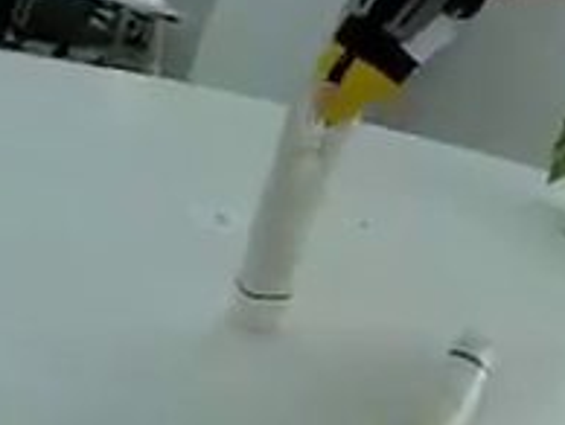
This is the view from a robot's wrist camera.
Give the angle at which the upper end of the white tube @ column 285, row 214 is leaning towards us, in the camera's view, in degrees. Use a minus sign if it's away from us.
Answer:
19
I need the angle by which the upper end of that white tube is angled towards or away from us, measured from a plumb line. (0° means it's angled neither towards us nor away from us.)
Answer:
2° away
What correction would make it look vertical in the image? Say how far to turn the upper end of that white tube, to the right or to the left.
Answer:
turn it 19° left
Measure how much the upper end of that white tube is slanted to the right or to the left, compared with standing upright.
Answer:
0°
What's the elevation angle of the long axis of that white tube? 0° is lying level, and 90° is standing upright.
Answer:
88°
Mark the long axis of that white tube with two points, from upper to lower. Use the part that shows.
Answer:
column 325, row 101 and column 249, row 328
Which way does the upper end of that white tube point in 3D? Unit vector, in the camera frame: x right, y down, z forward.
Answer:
(0.31, -0.90, -0.31)
